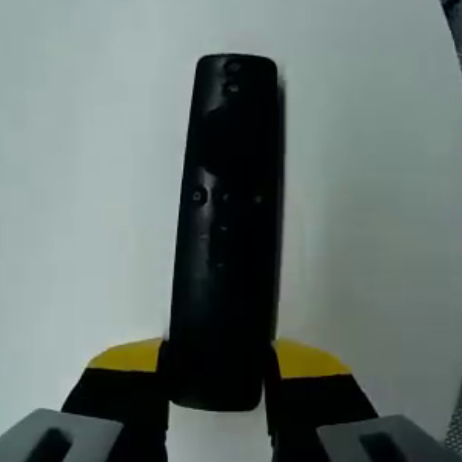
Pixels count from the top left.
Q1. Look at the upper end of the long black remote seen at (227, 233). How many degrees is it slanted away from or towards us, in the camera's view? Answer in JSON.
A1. {"direction": "away", "degrees": 5}

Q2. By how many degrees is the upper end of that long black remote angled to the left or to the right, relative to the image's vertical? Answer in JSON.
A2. {"direction": "right", "degrees": 4}

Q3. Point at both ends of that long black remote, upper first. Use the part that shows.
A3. (240, 55) and (212, 410)

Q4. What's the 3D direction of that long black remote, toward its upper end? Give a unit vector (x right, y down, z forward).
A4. (0.08, -0.99, 0.07)

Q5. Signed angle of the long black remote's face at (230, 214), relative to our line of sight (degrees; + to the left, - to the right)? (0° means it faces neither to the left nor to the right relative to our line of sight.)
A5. -2

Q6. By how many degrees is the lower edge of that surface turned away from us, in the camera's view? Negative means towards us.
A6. -7

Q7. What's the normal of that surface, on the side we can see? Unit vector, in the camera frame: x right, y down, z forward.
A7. (0.04, -0.07, -1.00)

